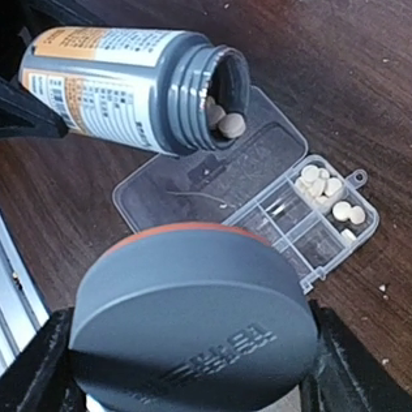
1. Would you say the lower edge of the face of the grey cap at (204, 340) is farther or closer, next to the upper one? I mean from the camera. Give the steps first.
Normal (right, down, forward): x=0.11, y=0.49, z=-0.87
Result: Farther
